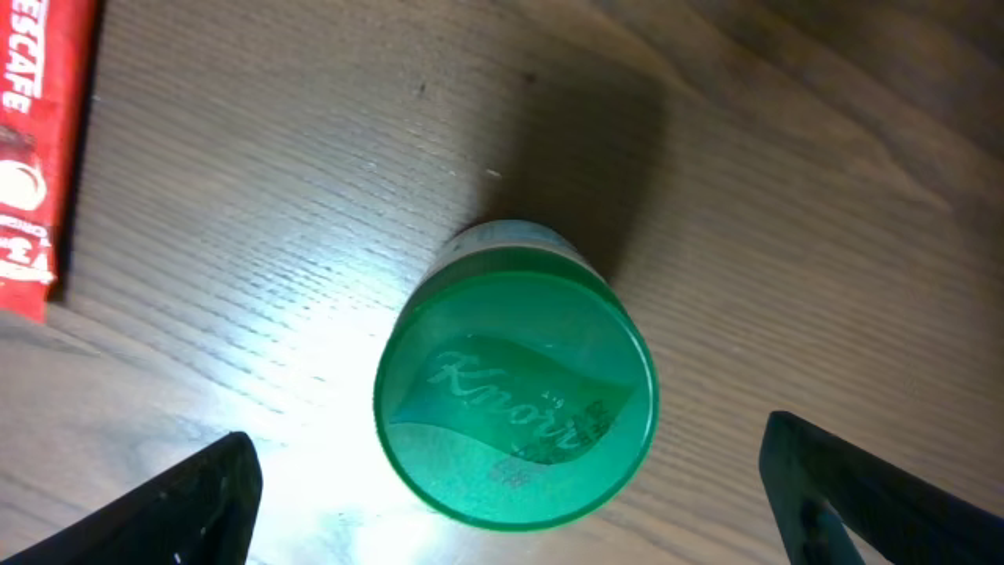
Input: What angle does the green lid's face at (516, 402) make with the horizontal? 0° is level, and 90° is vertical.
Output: 5°
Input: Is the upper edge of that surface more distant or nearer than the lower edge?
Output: Nearer
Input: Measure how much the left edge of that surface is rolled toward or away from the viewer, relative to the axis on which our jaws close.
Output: 2° toward
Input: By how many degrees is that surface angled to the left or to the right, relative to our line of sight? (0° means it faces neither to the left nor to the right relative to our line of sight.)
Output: 4° right
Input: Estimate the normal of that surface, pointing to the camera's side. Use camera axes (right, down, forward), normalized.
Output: [0.04, 0.16, -0.99]
